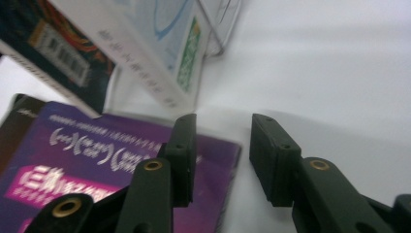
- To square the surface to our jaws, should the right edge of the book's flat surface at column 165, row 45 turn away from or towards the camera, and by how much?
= turn it 69° towards the camera
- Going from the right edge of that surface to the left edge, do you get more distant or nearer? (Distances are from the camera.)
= nearer
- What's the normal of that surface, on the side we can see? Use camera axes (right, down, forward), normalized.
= (0.93, 0.09, -0.35)
